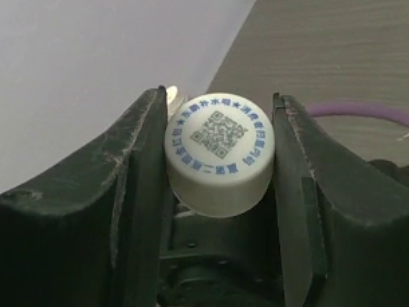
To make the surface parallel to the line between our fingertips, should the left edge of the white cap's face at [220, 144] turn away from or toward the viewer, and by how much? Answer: turn it 2° away from the viewer
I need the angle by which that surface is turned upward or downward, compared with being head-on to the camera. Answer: 32° up
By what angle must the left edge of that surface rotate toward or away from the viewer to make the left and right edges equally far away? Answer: turn it 1° away from the viewer
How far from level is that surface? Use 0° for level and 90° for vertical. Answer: 41°
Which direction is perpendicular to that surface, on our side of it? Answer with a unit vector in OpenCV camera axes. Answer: (-0.01, -0.52, -0.85)
